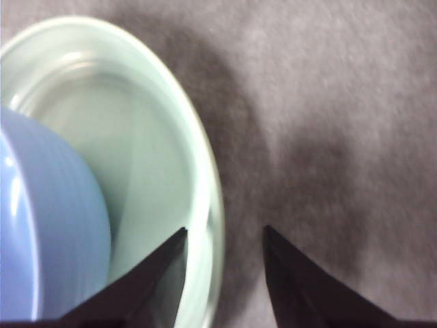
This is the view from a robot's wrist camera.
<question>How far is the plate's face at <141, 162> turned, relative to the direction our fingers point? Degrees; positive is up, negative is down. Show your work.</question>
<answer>Normal (right, down, forward): [-0.48, 0.01, -0.88]
Fingers: [0.01, -0.37, 0.93]
Result: 20</answer>
